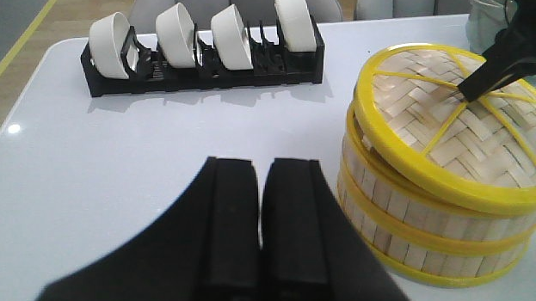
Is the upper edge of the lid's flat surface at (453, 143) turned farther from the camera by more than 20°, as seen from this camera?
Yes
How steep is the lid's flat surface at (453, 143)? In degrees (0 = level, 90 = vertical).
13°
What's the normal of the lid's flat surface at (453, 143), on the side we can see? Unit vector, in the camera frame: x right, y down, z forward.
[-0.02, -0.55, -0.84]
